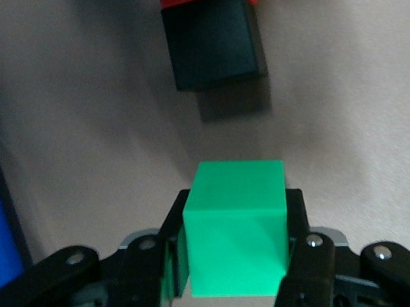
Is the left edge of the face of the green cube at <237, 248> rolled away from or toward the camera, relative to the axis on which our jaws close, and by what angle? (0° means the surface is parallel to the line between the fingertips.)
Away from the camera by 3 deg
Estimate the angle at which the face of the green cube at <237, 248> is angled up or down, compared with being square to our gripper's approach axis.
Down by 2 deg
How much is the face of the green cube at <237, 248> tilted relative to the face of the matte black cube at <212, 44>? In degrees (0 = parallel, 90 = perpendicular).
11 deg
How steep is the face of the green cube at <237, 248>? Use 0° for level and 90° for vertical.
10 deg
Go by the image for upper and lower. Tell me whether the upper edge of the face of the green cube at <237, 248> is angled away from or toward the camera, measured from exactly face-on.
Toward the camera
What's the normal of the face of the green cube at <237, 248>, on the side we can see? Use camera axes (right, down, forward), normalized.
[-0.19, 0.35, -0.92]
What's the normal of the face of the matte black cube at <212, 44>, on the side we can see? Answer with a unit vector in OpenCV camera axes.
[-0.28, 0.18, -0.94]
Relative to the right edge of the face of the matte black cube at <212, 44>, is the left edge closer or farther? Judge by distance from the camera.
Farther
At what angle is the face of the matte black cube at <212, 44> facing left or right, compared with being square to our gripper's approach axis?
Left by 8 deg
